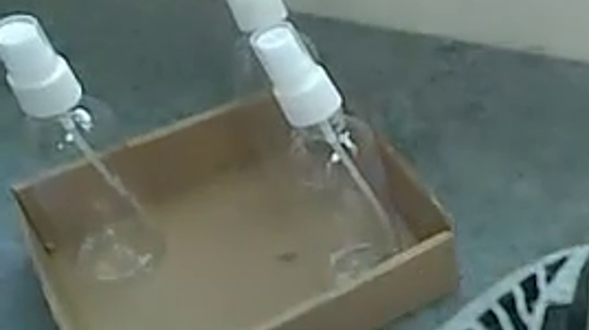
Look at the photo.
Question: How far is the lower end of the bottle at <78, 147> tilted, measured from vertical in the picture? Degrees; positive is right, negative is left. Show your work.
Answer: Ends: lower <141, 272>; upper <14, 15>
Result: 26

